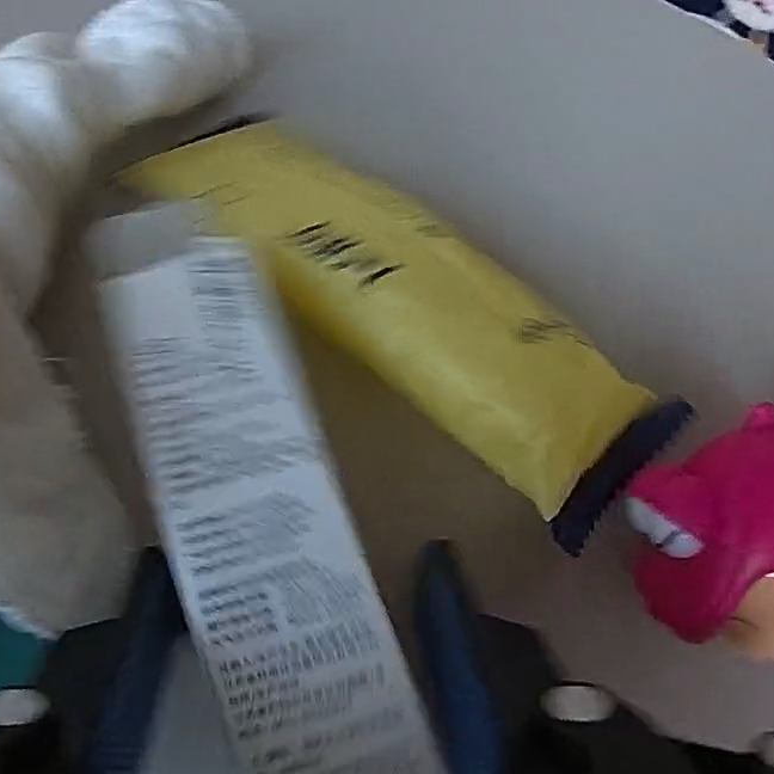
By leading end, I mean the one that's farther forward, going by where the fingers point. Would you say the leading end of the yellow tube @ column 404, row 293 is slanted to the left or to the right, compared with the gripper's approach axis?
left

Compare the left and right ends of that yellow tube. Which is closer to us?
right

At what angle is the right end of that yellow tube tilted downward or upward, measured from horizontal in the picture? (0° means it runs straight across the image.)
down by 38 degrees

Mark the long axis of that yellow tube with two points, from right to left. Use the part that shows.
column 634, row 486 and column 163, row 113

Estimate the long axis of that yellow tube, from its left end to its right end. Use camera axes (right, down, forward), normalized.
(0.68, 0.61, -0.41)

